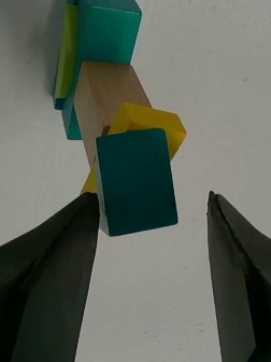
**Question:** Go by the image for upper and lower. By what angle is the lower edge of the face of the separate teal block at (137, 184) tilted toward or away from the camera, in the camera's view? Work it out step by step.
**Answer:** Normal (right, down, forward): (0.09, 0.03, -1.00)
Result: 3 degrees away

